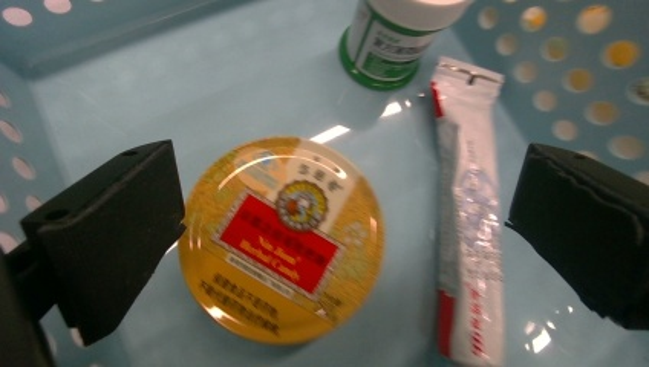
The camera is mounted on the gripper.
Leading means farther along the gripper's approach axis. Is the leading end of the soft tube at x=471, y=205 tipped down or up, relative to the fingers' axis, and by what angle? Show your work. Ends: upper x=468, y=53; lower x=472, y=365
Axis, lower to upper (right, down, forward): (0.13, -0.94, 0.32)
Fingers: (0.00, -0.30, 0.95)
Result: Up by 54°.
